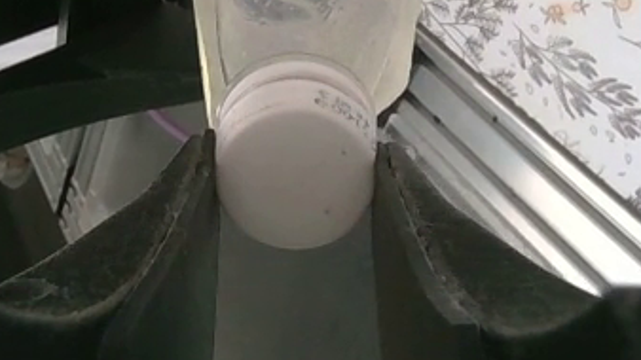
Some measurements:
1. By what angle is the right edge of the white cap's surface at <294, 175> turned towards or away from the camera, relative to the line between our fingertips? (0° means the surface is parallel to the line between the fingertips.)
away from the camera by 1°
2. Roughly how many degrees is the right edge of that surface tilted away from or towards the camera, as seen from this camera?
0°
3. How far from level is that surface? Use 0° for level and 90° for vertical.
55°
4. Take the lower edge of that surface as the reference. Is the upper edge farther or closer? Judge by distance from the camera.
closer
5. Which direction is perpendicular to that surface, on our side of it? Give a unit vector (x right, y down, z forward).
(0.03, 0.51, -0.86)
